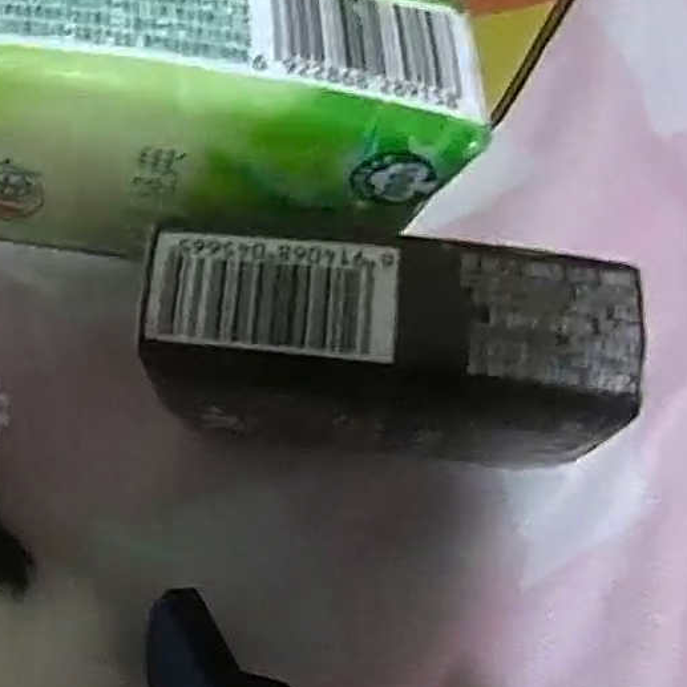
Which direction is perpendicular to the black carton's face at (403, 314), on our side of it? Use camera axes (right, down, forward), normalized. [0.05, -0.28, -0.96]
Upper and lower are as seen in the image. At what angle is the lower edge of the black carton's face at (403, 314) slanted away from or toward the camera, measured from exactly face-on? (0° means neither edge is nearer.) 18° toward
